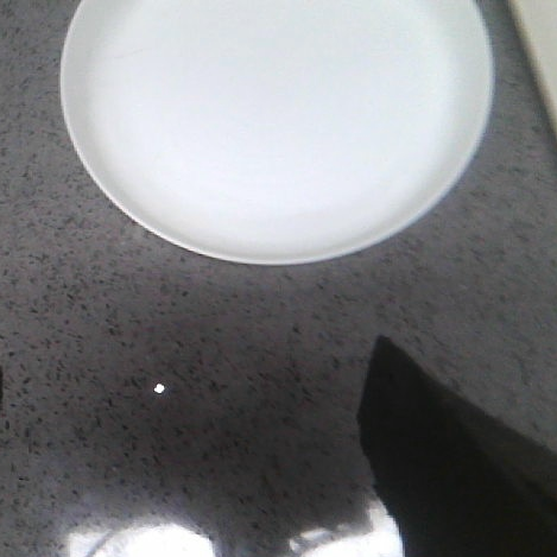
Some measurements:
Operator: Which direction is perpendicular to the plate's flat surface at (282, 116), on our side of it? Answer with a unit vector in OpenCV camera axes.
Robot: x=0.04, y=-0.29, z=-0.96
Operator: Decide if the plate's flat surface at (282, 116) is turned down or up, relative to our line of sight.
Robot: up
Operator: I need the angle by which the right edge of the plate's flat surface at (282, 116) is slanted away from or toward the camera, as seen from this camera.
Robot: away by 2 deg
